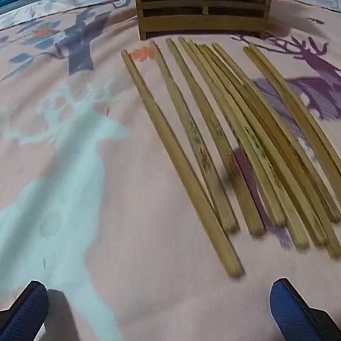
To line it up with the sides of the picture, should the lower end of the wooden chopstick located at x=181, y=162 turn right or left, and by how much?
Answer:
turn it 27° left
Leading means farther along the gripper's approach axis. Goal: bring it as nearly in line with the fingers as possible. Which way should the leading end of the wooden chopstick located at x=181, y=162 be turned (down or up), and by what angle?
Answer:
turn it 42° down
